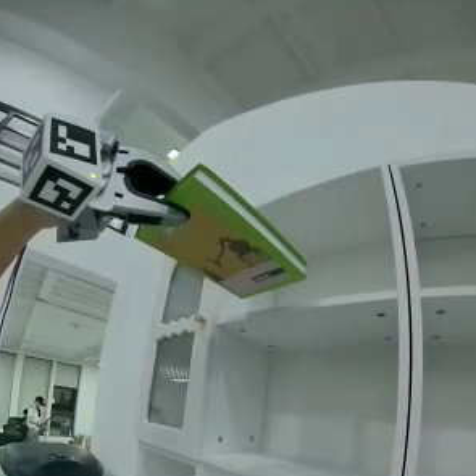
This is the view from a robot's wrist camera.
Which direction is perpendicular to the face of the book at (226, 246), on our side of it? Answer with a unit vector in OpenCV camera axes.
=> (-0.09, 0.71, -0.69)
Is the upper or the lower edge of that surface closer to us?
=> upper
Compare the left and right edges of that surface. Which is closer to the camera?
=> right
